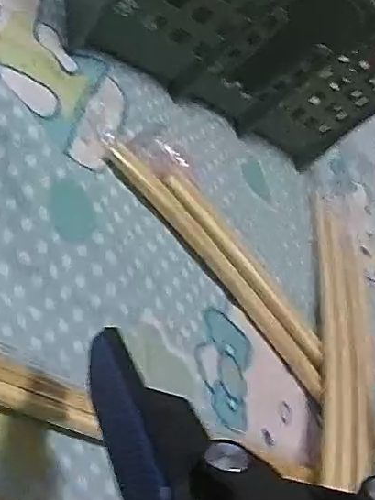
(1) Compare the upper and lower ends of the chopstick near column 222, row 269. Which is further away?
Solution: The lower end.
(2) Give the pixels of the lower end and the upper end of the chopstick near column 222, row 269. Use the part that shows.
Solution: column 324, row 395 and column 111, row 147
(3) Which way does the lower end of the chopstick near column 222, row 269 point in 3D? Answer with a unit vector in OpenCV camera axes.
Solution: [0.64, 0.69, 0.33]
